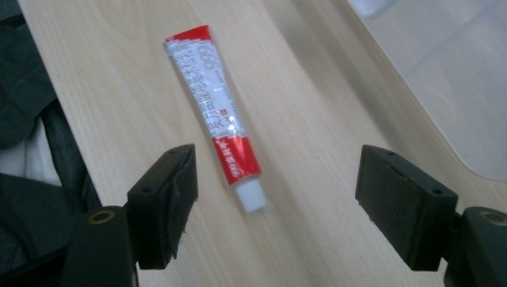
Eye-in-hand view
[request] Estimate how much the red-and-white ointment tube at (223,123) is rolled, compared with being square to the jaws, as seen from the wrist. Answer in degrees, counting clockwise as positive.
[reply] -26
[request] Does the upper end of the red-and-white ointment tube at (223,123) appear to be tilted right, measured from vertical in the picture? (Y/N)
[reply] N
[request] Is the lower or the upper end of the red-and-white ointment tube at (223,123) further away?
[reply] The upper end
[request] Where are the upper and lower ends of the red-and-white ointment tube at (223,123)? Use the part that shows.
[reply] (186,31) and (258,209)
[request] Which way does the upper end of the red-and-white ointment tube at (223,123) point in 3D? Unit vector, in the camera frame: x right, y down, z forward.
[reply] (-0.38, -0.90, 0.20)
